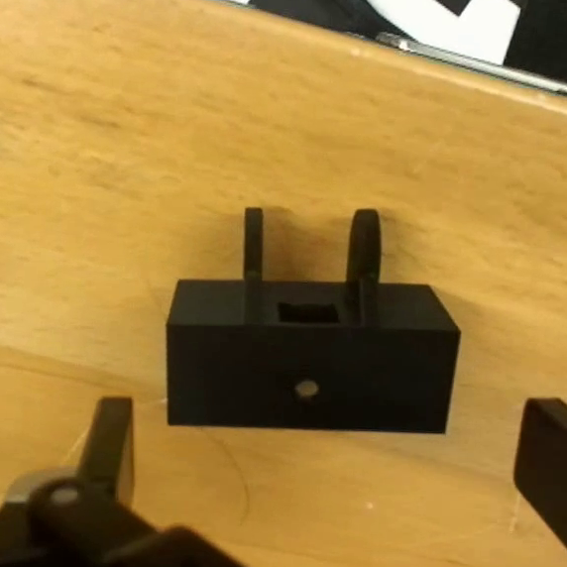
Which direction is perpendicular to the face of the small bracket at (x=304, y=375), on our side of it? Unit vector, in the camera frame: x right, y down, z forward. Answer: (0.07, 0.32, -0.95)
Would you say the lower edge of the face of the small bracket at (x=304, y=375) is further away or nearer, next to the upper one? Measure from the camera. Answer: Further away.
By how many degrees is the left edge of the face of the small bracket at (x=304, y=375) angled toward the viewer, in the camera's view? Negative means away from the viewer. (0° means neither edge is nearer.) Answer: 6
